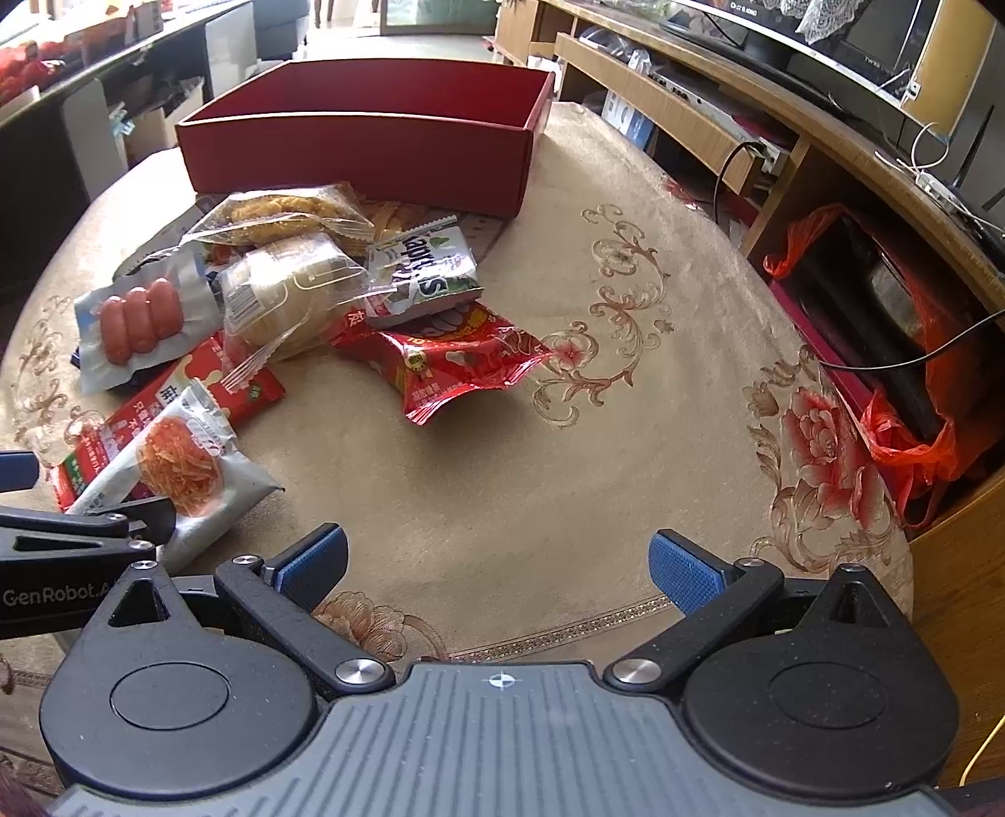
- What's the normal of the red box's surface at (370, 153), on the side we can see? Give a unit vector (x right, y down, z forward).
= x=-0.18, y=0.78, z=-0.60
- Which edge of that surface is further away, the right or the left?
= the left edge
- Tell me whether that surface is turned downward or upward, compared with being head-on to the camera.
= downward
